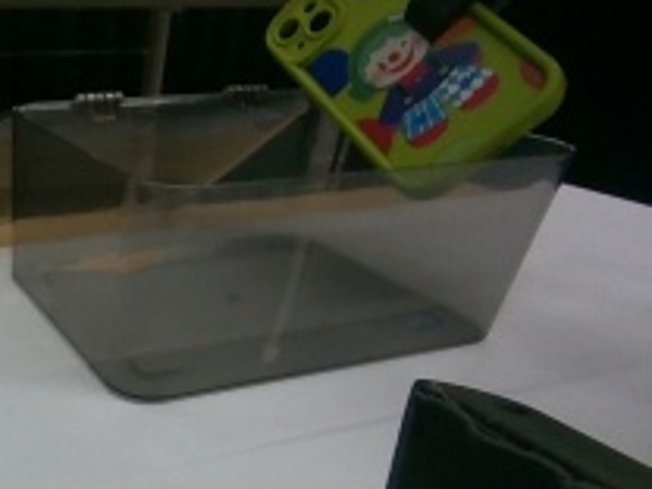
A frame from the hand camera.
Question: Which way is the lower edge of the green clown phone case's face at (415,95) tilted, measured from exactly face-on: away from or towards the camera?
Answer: towards

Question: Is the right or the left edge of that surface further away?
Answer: left

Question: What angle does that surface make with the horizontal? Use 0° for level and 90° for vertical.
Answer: 62 deg

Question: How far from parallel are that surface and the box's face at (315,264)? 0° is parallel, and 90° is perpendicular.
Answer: 77 deg

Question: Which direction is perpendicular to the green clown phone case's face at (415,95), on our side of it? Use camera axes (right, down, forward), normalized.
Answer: [-0.39, -0.30, -0.87]

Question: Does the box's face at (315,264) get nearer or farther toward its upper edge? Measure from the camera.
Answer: nearer

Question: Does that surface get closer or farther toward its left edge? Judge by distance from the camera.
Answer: closer

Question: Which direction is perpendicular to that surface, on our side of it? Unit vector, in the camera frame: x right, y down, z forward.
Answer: [0.64, 0.38, -0.67]

